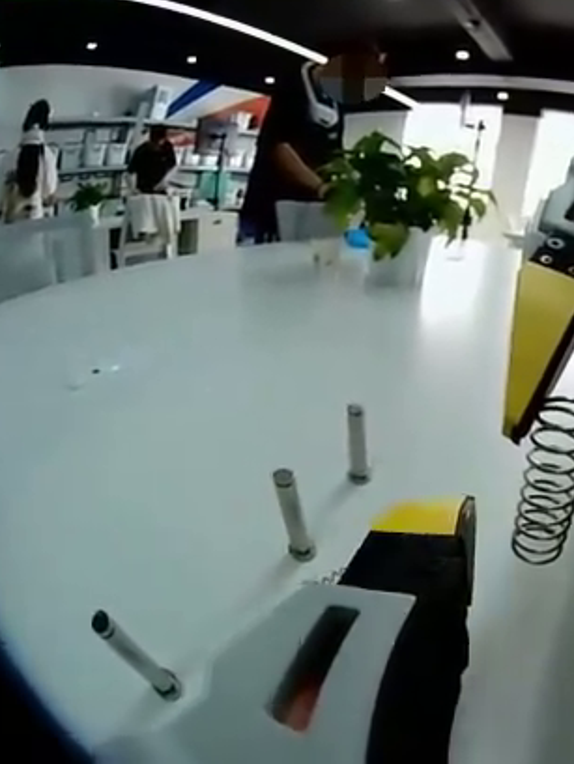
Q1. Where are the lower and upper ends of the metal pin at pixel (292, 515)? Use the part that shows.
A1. (306, 560) and (280, 469)

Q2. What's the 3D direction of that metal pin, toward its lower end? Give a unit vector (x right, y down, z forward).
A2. [0.08, 0.87, 0.49]

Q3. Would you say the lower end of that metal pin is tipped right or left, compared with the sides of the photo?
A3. Right

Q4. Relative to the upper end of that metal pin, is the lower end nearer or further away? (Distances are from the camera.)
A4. Further away

